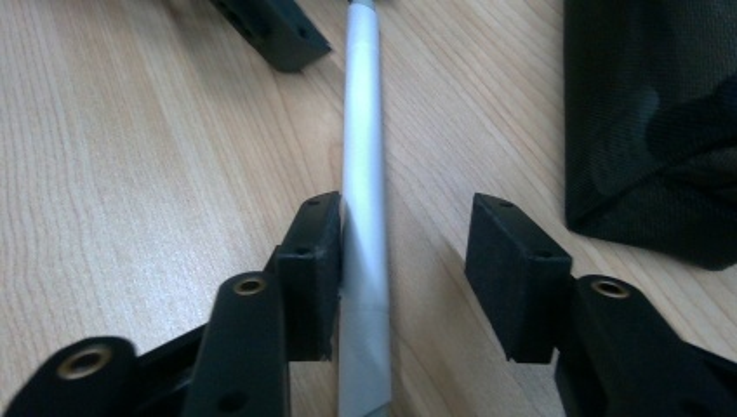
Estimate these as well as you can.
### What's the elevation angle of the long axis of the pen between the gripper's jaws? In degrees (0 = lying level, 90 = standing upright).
0 degrees

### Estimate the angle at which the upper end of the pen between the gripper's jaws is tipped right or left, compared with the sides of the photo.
0 degrees

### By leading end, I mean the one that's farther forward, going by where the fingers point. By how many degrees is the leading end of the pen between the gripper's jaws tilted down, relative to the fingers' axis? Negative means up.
-47

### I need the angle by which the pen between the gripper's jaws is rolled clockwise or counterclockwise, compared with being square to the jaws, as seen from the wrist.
1 degree counterclockwise

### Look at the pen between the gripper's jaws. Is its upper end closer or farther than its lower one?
farther

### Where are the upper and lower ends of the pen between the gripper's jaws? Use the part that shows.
(x=362, y=0) and (x=366, y=416)

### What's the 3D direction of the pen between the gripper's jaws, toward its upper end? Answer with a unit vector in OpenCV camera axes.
(-0.01, -0.90, 0.43)

